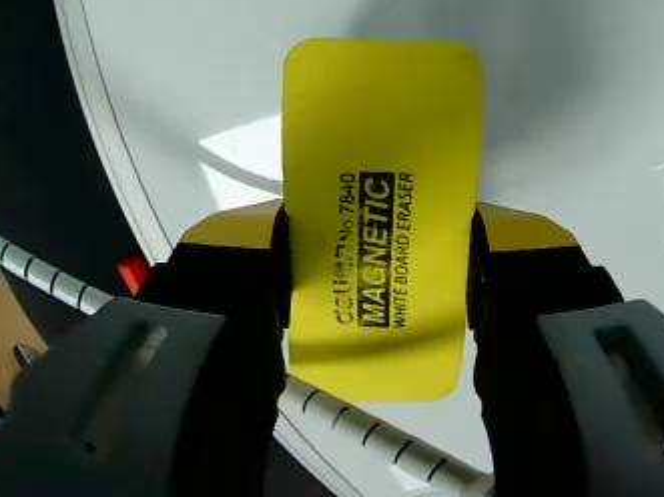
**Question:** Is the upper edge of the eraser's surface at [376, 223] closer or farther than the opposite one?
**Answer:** closer

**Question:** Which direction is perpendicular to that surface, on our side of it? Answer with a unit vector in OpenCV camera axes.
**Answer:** [-0.08, 0.38, -0.92]

